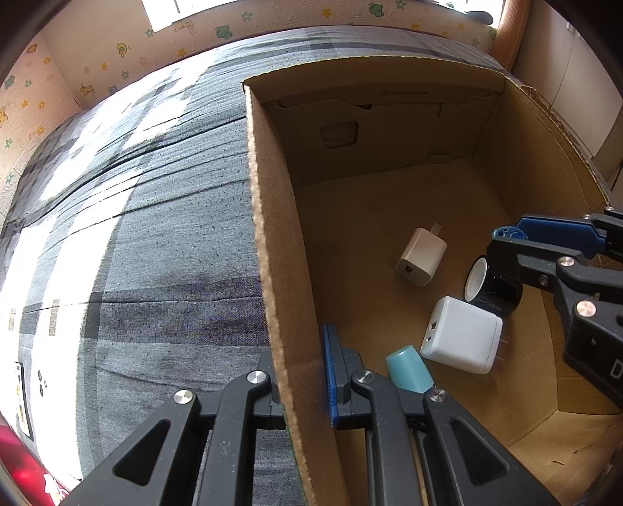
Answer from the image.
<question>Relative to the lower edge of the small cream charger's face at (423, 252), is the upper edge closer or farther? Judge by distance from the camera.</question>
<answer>Farther.</answer>
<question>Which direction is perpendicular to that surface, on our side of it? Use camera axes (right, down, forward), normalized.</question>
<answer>x=-0.14, y=-0.38, z=-0.92</answer>
